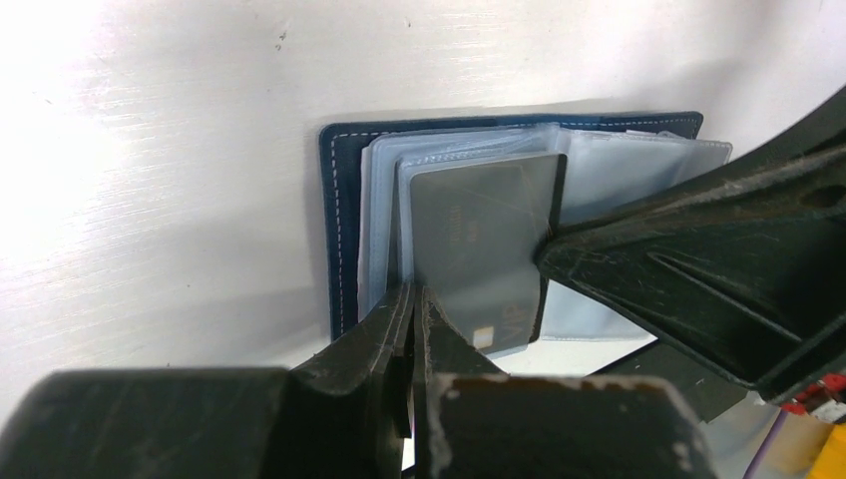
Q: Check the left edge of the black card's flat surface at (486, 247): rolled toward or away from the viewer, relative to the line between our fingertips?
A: toward
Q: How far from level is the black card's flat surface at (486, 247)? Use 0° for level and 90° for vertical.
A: 4 degrees
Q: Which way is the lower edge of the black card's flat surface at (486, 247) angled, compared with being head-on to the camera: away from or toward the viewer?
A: away
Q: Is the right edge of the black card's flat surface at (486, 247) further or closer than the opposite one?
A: further
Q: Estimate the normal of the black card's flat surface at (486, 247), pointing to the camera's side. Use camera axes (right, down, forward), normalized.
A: [0.37, 0.41, -0.83]
